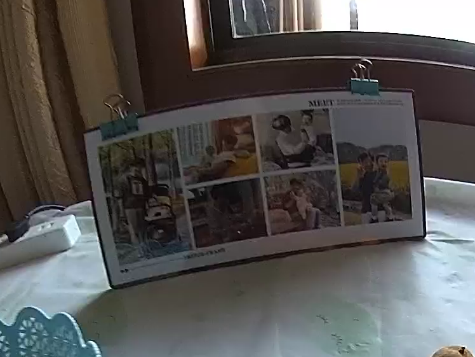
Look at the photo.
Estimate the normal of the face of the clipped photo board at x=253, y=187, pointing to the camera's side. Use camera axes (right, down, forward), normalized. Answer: x=0.03, y=-0.02, z=-1.00
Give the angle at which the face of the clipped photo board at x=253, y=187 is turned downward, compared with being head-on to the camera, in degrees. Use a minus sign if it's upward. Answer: 0
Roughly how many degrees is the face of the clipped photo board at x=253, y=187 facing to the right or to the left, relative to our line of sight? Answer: 4° right
